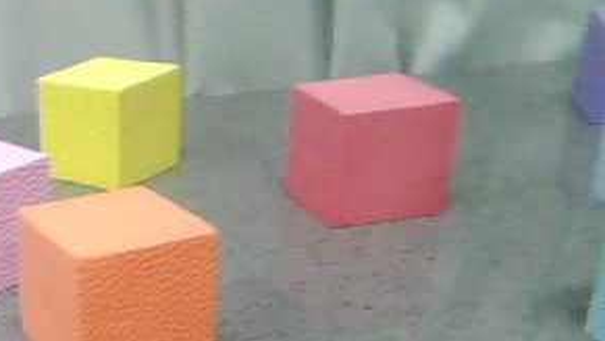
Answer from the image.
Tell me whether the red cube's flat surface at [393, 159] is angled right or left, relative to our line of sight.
Right
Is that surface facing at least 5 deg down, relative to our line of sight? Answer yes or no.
Yes
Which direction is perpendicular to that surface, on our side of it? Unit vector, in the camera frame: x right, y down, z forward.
x=0.41, y=0.32, z=-0.86
